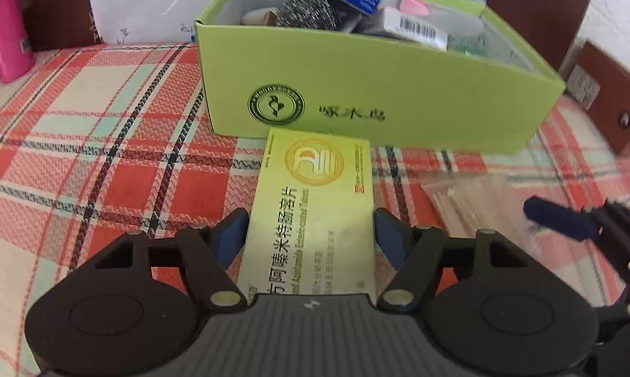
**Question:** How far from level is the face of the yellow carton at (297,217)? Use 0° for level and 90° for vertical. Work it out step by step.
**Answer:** Normal (right, down, forward): [0.09, -0.62, -0.78]
Up: [0.14, -0.56, -0.82]
Result: 5°

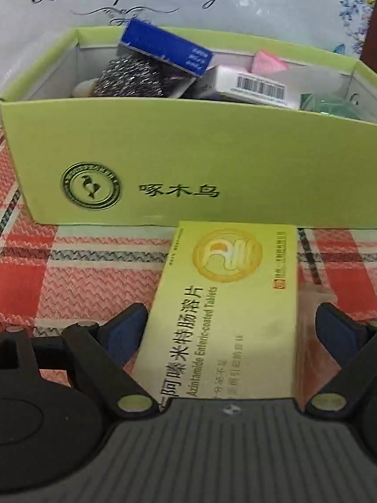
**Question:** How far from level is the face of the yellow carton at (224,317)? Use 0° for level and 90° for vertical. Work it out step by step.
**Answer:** Normal (right, down, forward): [-0.09, -0.63, -0.77]
Up: [0.09, -0.62, -0.78]
Result: 10°

